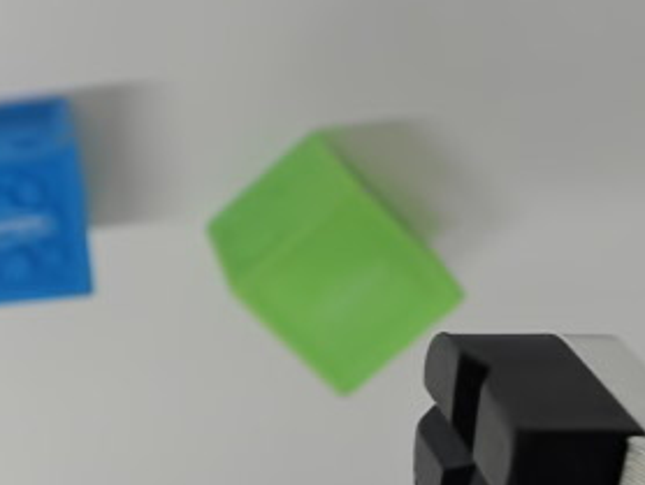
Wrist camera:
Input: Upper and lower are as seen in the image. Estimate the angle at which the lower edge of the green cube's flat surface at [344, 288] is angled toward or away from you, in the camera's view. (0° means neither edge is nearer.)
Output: Away from me by 30°.
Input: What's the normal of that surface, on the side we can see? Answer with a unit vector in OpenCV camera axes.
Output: x=0.22, y=0.45, z=-0.87
